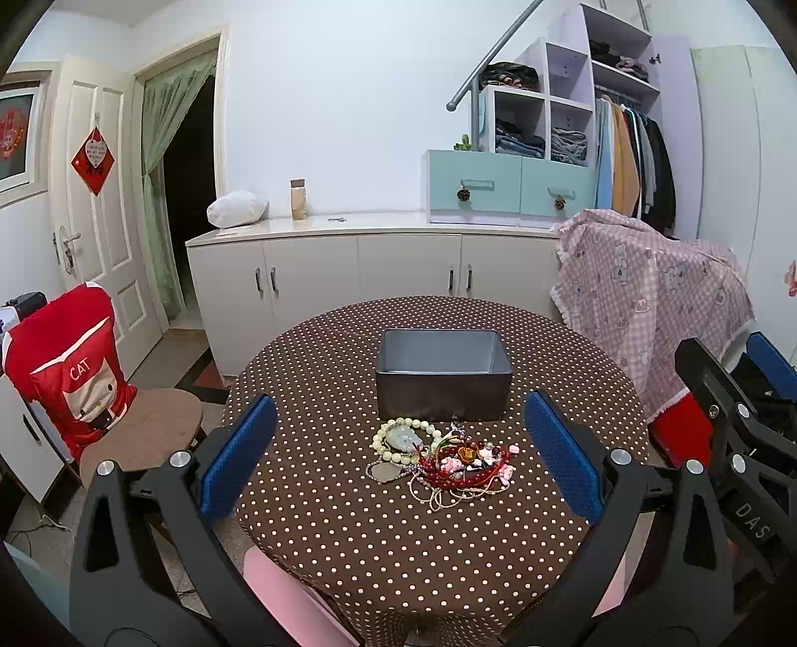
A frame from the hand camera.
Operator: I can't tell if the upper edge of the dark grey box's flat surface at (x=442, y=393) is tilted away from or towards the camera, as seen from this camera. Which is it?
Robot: Towards the camera
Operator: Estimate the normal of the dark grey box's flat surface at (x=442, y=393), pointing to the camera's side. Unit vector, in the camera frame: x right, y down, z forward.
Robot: [-0.06, 0.45, -0.89]
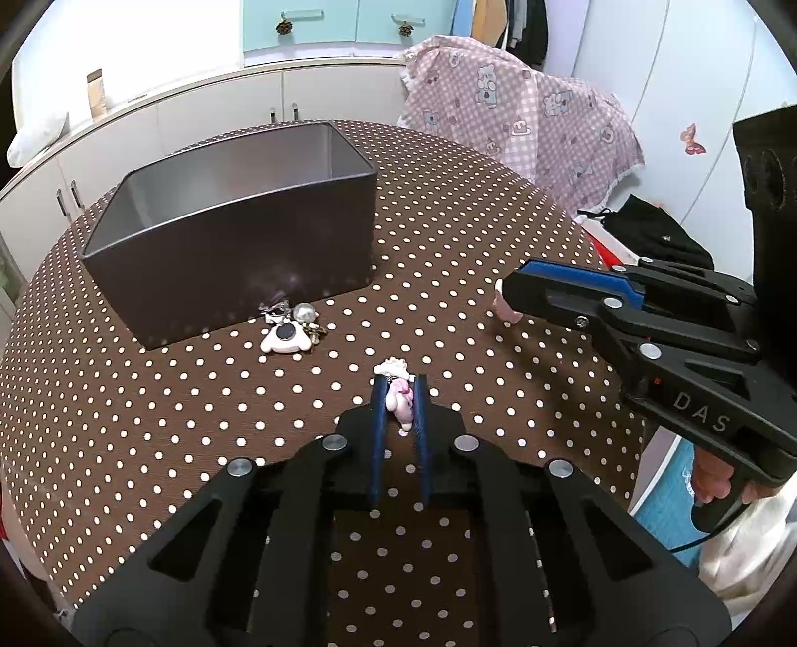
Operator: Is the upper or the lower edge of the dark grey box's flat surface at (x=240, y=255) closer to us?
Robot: The upper edge
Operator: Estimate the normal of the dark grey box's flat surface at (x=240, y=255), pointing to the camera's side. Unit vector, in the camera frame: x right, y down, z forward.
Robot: [0.43, 0.74, -0.51]
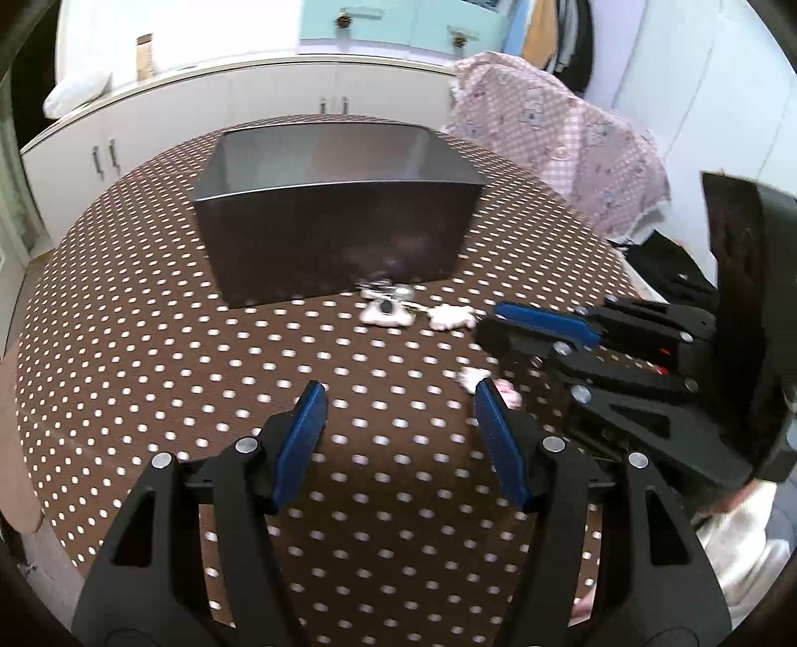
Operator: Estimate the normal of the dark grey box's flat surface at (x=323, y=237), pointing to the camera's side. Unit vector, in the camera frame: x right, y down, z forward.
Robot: [0.32, 0.78, -0.54]
